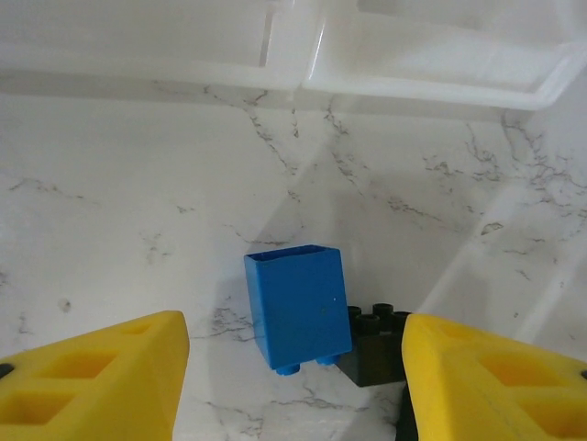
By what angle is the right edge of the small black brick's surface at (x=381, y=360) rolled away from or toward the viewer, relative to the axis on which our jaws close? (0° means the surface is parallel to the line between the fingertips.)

away by 16°

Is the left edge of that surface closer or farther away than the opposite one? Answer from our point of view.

closer

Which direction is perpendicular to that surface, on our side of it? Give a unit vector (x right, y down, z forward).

[0.26, 0.01, -0.97]

